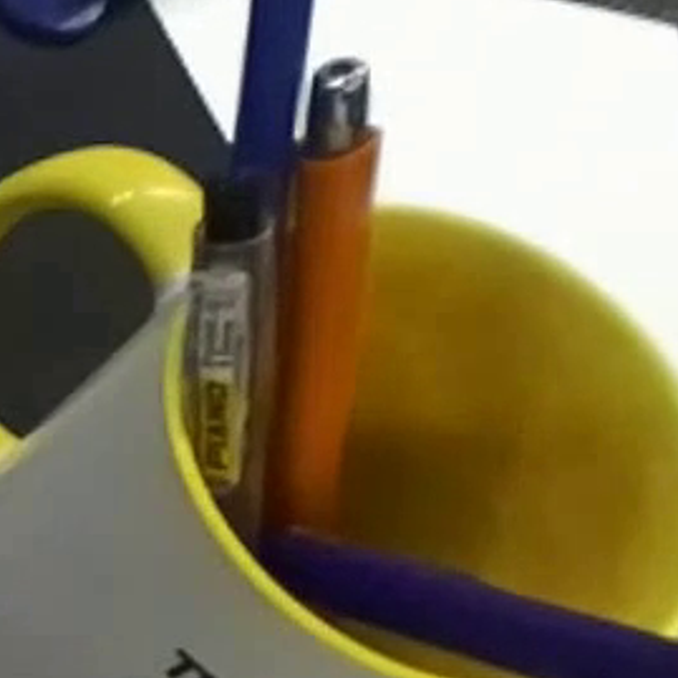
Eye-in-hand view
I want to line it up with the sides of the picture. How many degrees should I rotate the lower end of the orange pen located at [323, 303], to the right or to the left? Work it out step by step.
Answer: Ends: lower [300, 533]; upper [348, 59]
Result: Turn it to the right by 6°
